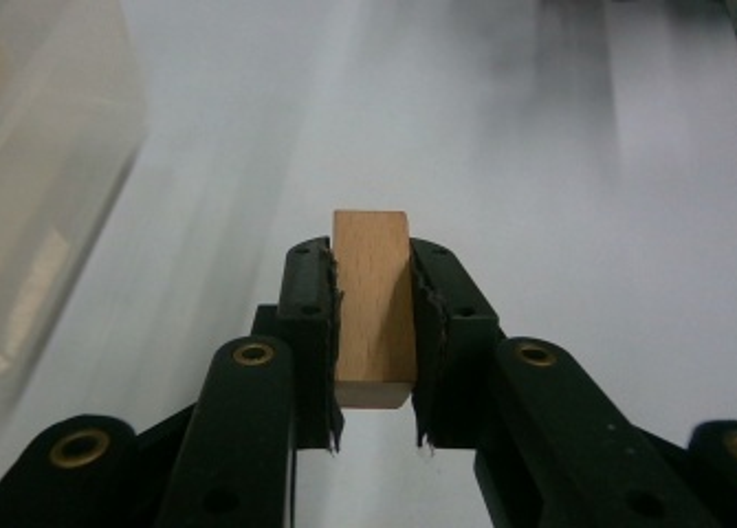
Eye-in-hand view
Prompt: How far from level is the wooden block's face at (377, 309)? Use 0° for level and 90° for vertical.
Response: 6°

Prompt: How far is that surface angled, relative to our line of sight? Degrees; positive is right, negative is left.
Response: 5

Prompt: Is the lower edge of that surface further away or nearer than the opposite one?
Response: nearer

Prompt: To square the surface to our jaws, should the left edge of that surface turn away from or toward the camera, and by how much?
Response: turn it toward the camera by 2°

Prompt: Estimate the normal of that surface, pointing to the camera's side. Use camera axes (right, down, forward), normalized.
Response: x=0.06, y=-0.52, z=-0.85

